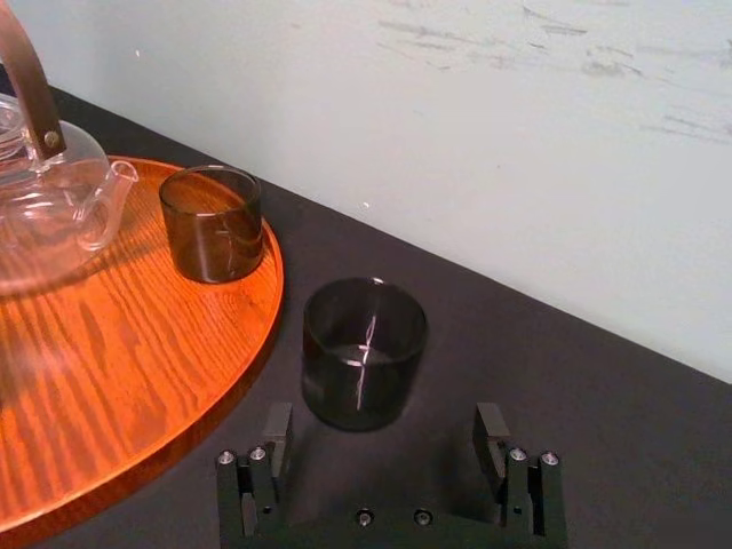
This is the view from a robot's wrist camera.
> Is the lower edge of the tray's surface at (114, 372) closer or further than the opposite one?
closer
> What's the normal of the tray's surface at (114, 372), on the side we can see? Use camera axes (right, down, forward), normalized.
x=0.11, y=-0.77, z=-0.62
